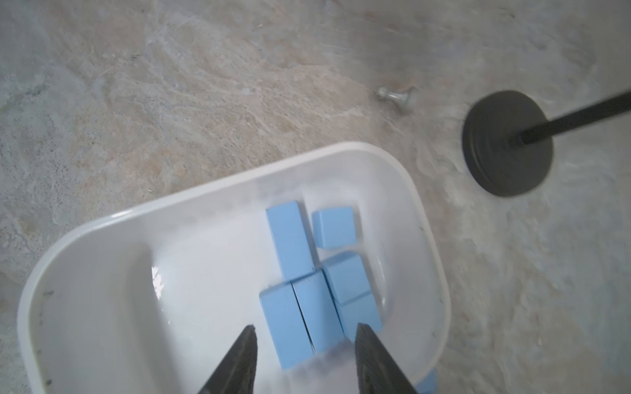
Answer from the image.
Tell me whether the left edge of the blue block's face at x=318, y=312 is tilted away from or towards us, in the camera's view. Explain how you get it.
Normal (right, down, forward): [0.25, -0.06, -0.97]
Result: Towards.
